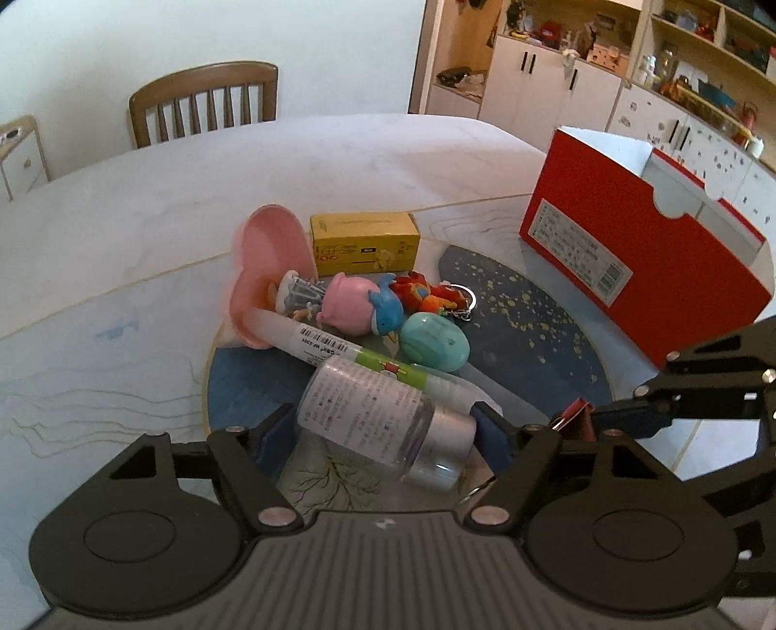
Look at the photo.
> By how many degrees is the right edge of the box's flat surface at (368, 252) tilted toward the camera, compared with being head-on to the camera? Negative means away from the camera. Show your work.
Normal (right, down, forward): [0.24, 0.69, -0.68]
Result: -14
